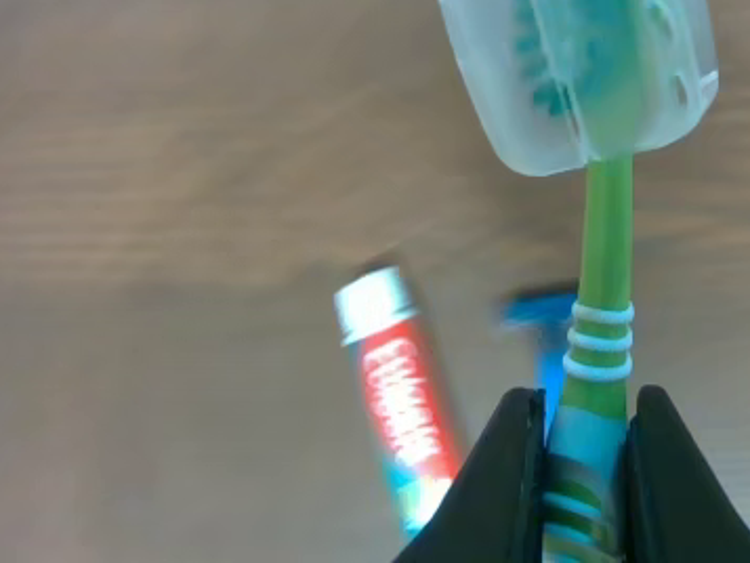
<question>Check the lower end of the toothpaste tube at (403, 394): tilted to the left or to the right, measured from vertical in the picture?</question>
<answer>Right.</answer>
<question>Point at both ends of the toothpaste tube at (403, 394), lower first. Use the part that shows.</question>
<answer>(439, 525) and (370, 271)</answer>
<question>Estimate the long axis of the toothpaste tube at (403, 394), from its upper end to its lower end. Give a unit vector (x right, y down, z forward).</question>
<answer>(0.26, 0.95, -0.16)</answer>
